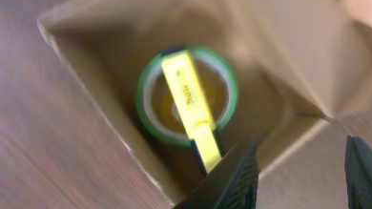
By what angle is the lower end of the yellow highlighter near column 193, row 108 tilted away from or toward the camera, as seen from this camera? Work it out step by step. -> Ends: lower column 214, row 170; upper column 173, row 49
Axis, upper to lower (right, down, forward): x=0.34, y=0.94, z=-0.03
Result: Toward by 1°
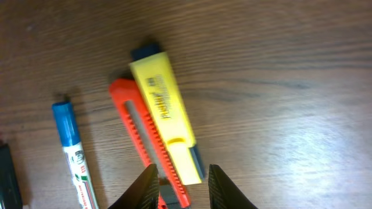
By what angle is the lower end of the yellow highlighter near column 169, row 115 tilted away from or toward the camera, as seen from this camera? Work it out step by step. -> Ends: lower column 197, row 184; upper column 143, row 47
Axis, upper to lower (right, down, forward): x=0.33, y=0.90, z=0.27
Result: Away by 20°
